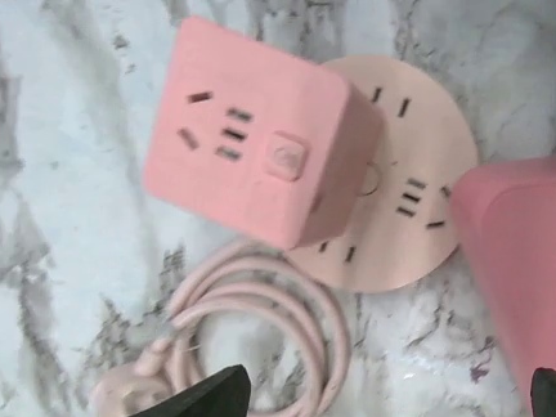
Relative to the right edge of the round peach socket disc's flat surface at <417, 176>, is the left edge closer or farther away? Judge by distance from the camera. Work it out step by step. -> Normal (right, down, forward): [-0.43, 0.00, -0.90]
Result: farther away
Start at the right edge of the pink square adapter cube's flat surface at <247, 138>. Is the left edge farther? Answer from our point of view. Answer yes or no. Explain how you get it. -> Normal (right, down, forward): [-0.37, 0.01, -0.93]
Result: yes
